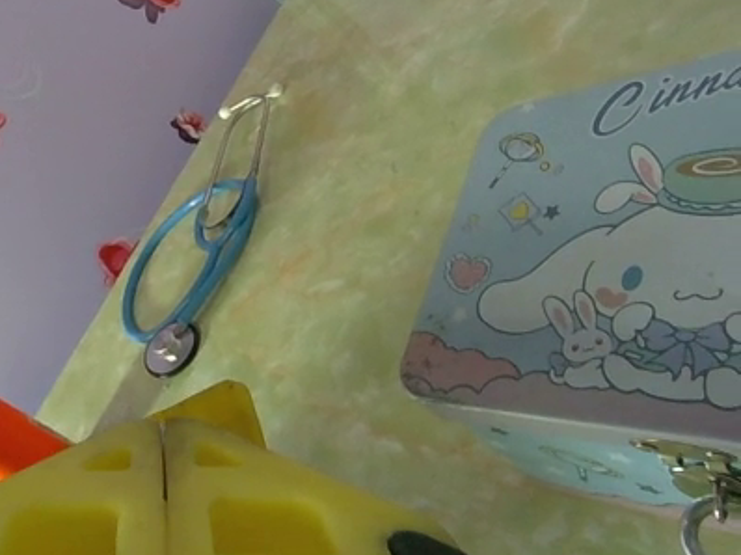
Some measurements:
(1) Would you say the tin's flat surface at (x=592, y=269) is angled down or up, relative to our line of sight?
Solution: Up.
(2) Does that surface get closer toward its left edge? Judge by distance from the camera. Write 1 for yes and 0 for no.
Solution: 0
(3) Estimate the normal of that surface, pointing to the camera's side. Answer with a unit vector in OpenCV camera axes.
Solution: [-0.61, -0.51, -0.61]
